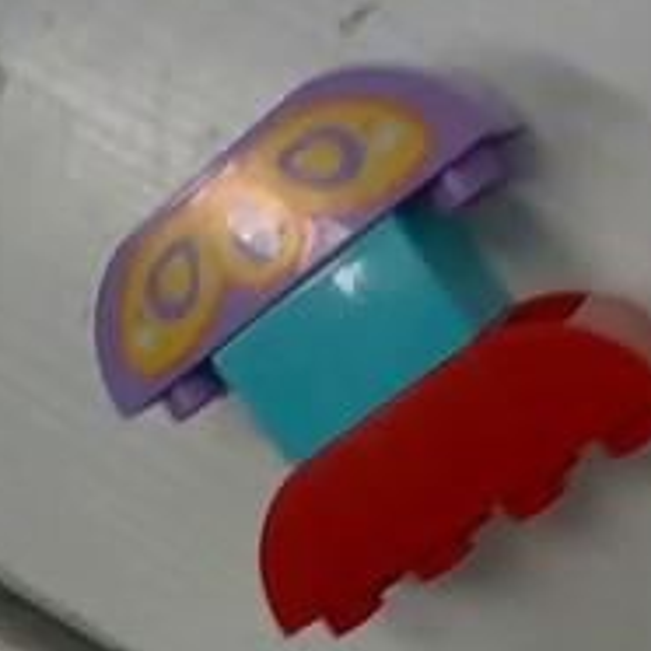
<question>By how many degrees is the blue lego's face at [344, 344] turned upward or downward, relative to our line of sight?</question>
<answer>down by 11°</answer>
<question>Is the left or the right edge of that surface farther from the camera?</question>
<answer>left</answer>
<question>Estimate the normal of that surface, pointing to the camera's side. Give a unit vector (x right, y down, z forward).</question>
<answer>[-0.30, 0.17, -0.94]</answer>
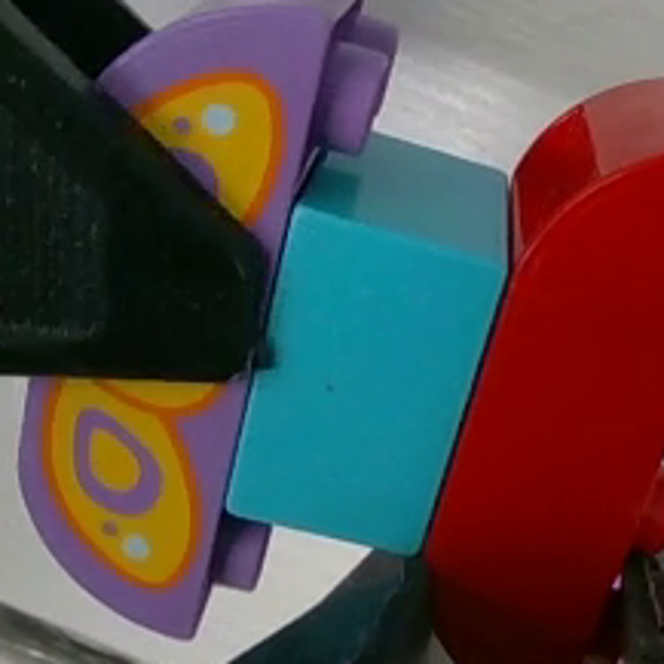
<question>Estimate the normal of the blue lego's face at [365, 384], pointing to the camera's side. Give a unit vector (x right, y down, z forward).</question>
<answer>[-0.13, 0.38, -0.92]</answer>
